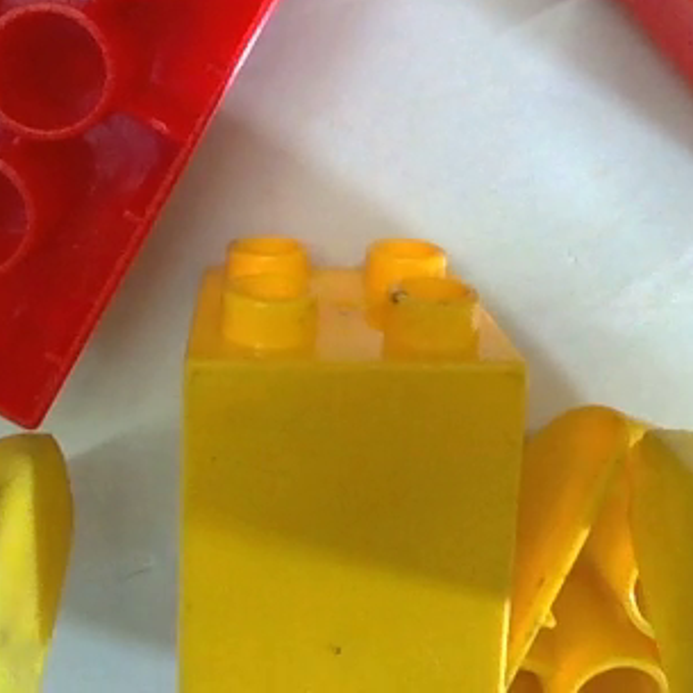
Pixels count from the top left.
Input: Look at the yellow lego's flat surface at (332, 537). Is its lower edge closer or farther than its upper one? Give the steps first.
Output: Normal (right, down, forward): x=0.10, y=0.40, z=-0.91
Result: Farther
